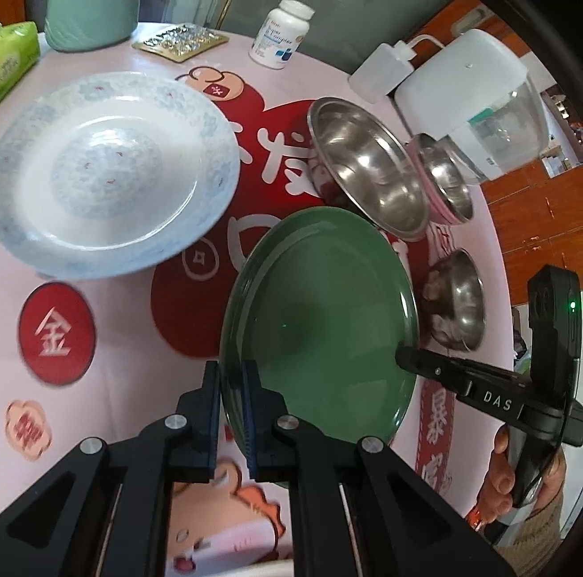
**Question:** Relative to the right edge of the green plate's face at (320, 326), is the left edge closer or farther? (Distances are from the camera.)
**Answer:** Closer

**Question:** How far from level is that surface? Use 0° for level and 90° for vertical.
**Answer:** 6 degrees

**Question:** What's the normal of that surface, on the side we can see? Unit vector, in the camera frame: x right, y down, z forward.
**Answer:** (0.56, -0.11, -0.82)

